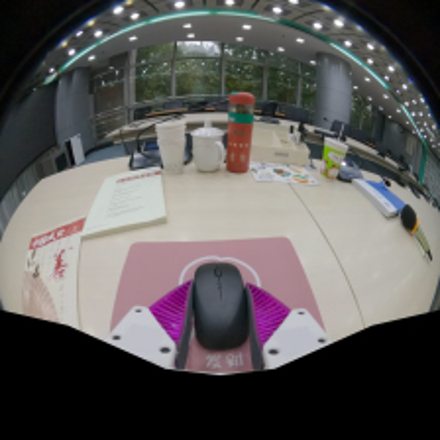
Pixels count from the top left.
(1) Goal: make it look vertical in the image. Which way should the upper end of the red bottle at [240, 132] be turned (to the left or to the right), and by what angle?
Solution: turn it 3° to the left
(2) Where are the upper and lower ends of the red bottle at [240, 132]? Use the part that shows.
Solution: [242, 92] and [237, 172]
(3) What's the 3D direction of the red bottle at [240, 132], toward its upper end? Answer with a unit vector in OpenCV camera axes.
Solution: x=0.02, y=-0.80, z=-0.59
